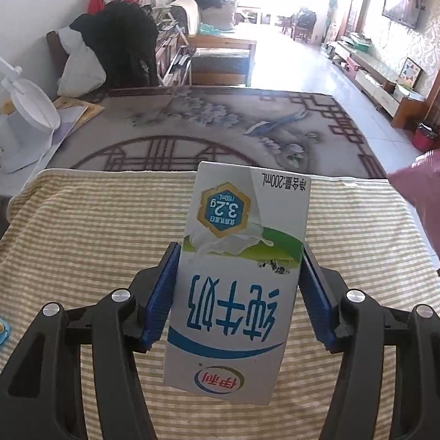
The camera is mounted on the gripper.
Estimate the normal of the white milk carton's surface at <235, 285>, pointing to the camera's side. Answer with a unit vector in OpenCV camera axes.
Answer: [-0.12, -0.10, -0.99]
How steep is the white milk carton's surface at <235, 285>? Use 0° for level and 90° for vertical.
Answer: 30 degrees
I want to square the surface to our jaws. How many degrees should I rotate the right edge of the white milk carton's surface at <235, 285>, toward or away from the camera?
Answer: Turn it 4 degrees away from the camera
